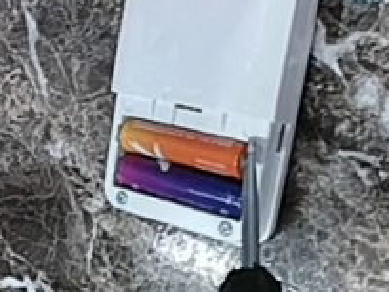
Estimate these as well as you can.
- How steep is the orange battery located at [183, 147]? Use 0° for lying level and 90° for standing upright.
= 0°
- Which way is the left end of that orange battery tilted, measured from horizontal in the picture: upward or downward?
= upward
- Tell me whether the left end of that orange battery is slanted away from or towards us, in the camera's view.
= away from us
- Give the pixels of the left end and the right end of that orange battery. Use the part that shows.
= [120, 132] and [246, 162]
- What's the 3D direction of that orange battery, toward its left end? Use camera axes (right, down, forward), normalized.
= x=-0.84, y=-0.20, z=0.50
